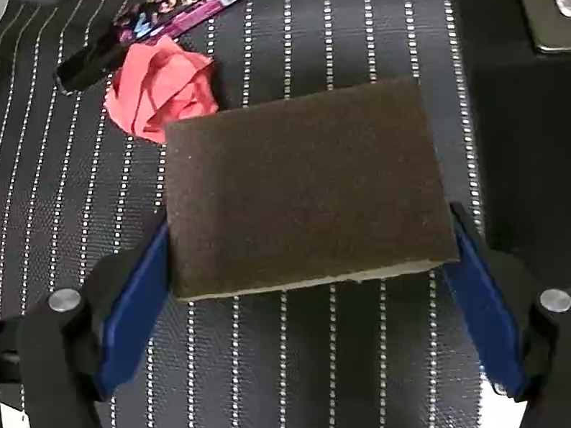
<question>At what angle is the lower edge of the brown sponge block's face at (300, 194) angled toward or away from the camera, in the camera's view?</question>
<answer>toward by 11 degrees</answer>
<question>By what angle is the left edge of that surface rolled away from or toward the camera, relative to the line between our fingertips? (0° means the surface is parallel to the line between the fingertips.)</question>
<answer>away by 4 degrees</answer>
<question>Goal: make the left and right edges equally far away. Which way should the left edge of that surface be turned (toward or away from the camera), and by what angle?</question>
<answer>turn it toward the camera by 5 degrees</answer>
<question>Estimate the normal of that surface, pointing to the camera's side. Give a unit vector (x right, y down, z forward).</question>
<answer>[-0.12, -0.16, -0.98]</answer>
